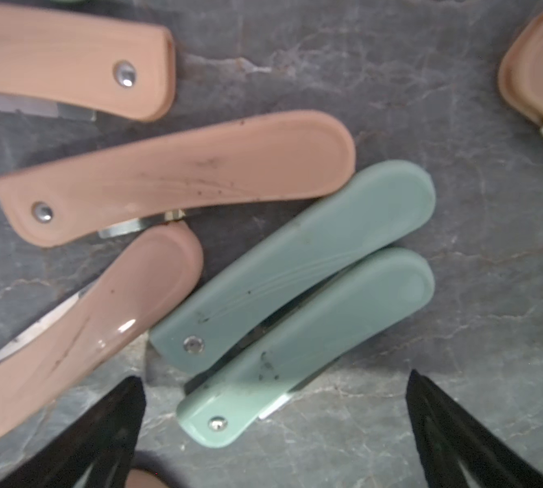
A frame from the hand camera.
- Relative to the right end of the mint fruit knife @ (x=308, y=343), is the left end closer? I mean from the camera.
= Nope.
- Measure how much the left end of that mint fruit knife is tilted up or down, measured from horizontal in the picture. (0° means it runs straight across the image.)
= 37 deg down.
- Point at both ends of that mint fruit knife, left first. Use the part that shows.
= (x=183, y=435) and (x=423, y=258)
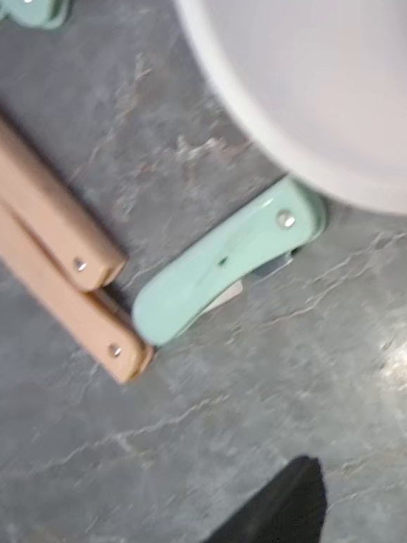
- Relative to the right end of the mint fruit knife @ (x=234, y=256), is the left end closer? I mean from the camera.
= Nope.
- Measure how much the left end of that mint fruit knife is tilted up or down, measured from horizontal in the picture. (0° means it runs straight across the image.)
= 37 deg down.
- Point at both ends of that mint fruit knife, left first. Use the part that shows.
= (x=135, y=330) and (x=316, y=194)
